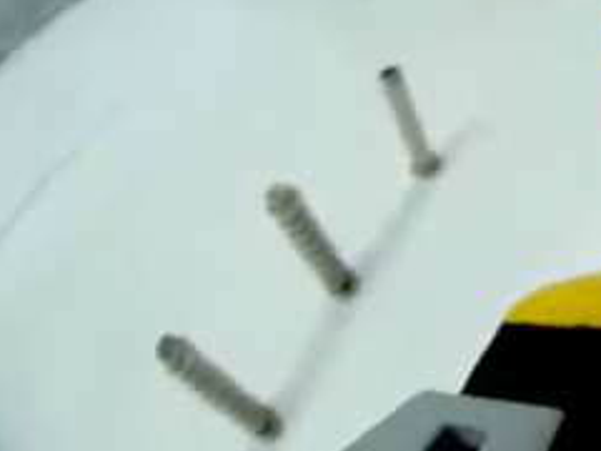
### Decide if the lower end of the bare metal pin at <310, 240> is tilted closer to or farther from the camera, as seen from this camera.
Farther from the camera

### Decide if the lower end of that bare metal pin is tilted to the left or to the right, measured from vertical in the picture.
To the right

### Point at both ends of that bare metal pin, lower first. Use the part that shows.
<350, 293> and <273, 185>

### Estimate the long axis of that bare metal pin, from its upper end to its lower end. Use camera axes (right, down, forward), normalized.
(0.46, 0.64, 0.62)

